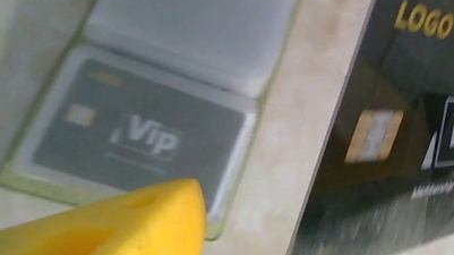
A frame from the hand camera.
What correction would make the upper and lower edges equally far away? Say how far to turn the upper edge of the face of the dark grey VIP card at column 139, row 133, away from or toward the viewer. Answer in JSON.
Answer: {"turn": "toward", "degrees": 4}
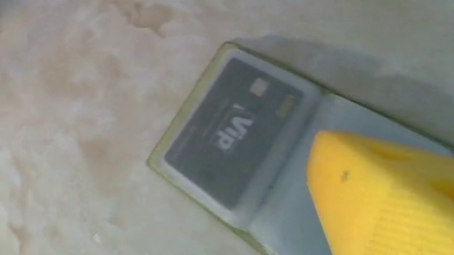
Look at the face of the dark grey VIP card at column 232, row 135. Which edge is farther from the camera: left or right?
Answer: Left
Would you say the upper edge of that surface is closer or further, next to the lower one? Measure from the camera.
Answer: Further
